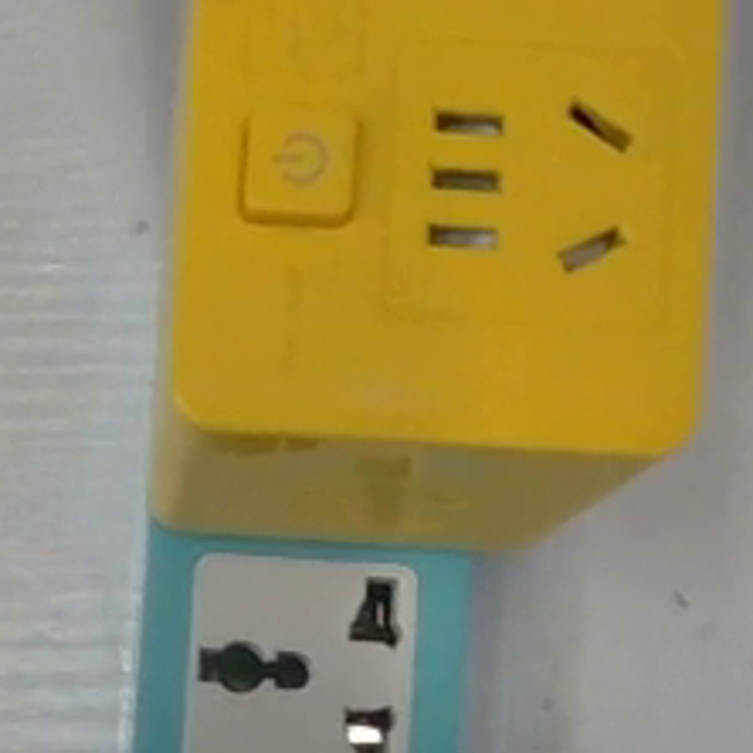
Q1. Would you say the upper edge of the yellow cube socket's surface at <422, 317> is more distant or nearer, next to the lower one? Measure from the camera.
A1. More distant

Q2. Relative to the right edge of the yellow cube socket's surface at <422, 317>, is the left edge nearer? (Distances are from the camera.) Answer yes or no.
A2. Yes

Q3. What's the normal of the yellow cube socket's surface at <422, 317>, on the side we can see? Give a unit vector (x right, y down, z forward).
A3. (0.21, -0.28, -0.94)

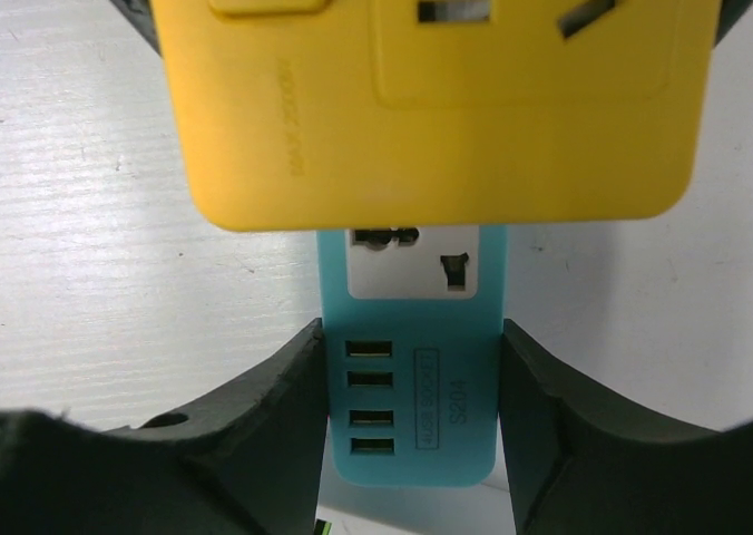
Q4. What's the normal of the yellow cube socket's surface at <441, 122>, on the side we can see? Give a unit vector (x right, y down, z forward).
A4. (-0.11, 0.27, -0.96)

